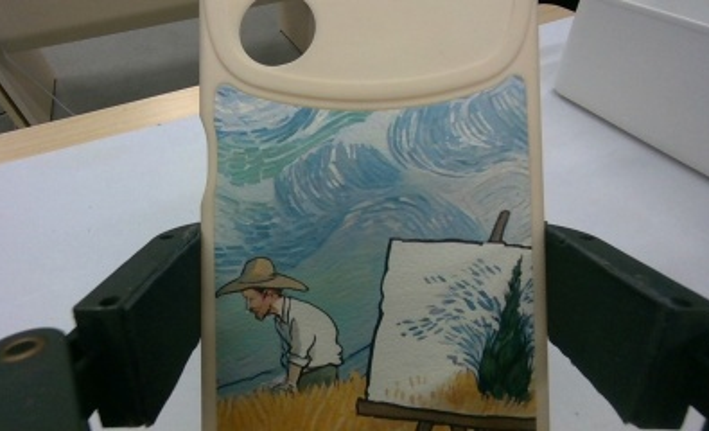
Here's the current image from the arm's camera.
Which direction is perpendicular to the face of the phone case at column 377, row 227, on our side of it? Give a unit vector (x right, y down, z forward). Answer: (0.06, -0.02, -1.00)
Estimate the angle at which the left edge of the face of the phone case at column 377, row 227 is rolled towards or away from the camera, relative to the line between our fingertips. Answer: Towards by 1°
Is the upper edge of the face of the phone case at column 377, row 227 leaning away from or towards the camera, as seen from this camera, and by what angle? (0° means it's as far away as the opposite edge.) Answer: 0°
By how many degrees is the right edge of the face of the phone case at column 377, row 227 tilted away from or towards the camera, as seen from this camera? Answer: Away by 7°
